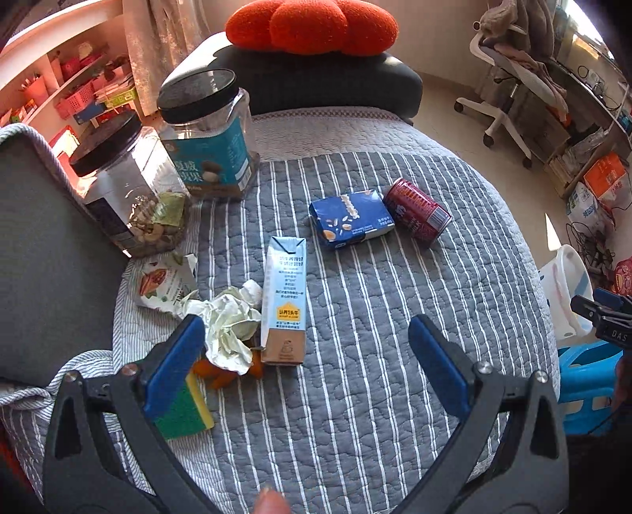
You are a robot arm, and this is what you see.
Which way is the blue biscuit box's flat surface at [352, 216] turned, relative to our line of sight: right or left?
right
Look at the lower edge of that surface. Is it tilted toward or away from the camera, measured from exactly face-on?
toward
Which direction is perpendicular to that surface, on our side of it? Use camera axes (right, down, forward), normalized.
(0.09, -0.42, -0.90)
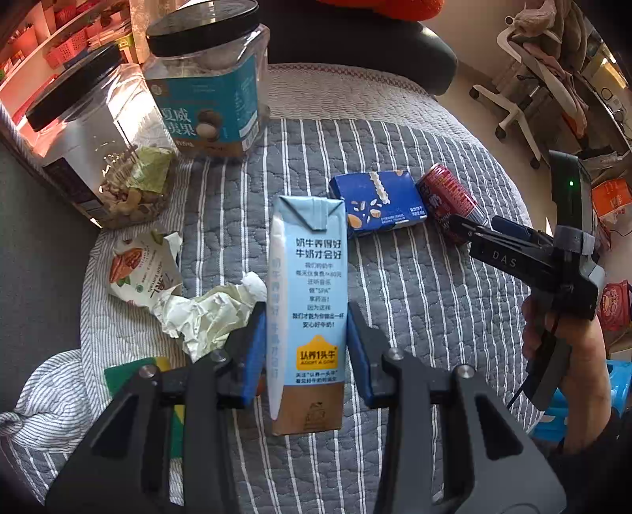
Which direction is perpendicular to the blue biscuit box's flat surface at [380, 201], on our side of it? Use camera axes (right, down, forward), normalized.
(0.19, -0.26, -0.95)
